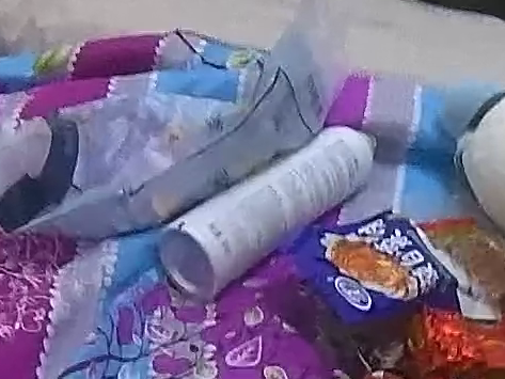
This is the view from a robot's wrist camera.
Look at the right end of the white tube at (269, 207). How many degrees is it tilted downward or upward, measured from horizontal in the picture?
34 deg upward
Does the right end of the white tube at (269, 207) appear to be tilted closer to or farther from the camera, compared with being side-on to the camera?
farther from the camera
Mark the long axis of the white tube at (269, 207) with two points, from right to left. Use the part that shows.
(373, 141) and (167, 277)
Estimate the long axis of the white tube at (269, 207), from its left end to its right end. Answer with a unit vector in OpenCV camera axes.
x=0.65, y=-0.40, z=0.65
